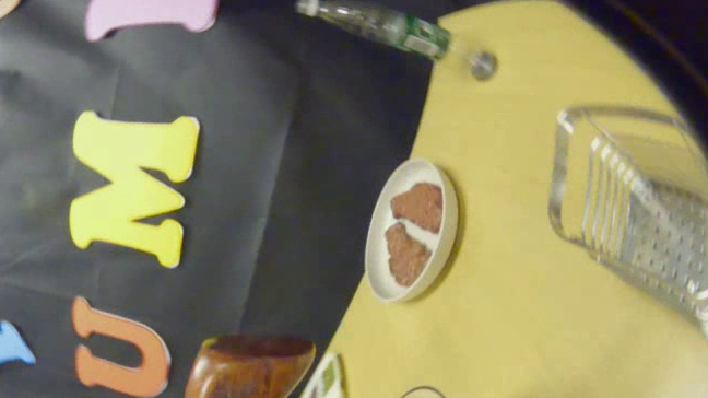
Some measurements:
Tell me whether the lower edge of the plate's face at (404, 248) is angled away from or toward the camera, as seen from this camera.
toward

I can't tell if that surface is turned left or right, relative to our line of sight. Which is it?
left

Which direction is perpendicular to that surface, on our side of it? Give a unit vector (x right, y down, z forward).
(-0.84, -0.27, -0.46)

